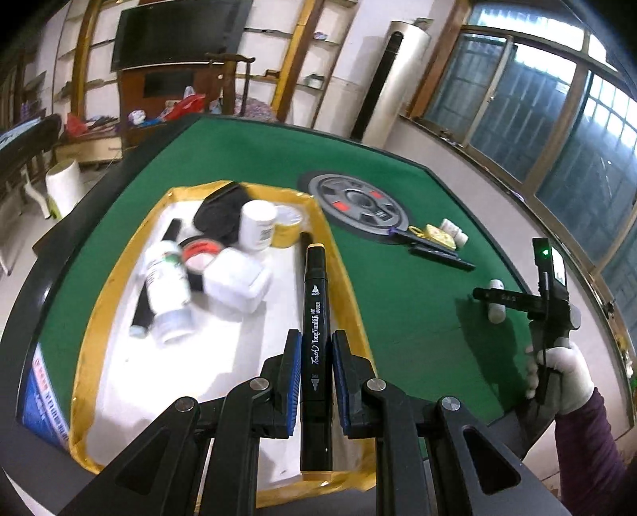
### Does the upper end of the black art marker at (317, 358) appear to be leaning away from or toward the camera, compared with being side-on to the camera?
away

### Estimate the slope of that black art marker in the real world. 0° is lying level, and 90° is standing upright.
4 degrees

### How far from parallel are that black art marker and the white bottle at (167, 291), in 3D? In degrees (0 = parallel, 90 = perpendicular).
31 degrees

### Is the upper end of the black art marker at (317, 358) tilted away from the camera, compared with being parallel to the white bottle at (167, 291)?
yes

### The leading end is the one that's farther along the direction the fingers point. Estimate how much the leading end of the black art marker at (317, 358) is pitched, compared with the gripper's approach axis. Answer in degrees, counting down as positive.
-34

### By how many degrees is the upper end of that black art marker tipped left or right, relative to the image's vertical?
right by 1 degree

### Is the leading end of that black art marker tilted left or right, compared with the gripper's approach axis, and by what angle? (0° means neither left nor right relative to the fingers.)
right by 1 degree

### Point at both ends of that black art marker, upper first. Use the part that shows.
(318, 243) and (315, 471)

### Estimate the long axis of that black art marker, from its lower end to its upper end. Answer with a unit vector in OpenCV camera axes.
x=0.01, y=-0.72, z=0.70

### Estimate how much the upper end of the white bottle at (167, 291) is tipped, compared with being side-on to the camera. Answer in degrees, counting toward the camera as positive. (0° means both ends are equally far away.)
-22

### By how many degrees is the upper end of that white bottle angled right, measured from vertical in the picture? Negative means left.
-8

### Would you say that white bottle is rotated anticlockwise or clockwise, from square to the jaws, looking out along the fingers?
anticlockwise

